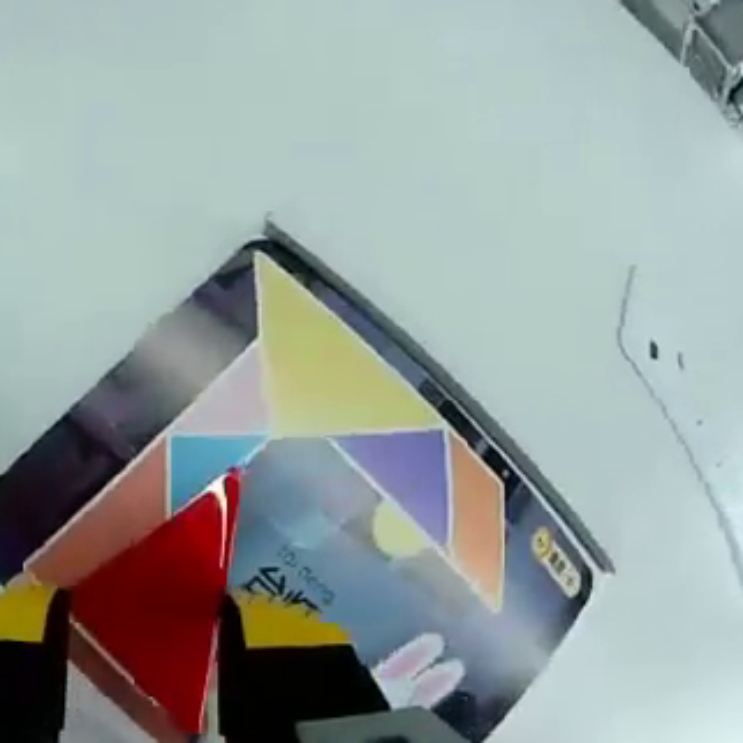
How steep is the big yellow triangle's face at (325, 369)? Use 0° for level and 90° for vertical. 4°
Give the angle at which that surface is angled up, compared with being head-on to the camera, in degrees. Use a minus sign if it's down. 19
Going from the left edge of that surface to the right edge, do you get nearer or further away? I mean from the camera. further away
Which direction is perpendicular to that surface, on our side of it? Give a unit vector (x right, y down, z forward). x=0.34, y=-0.31, z=-0.89
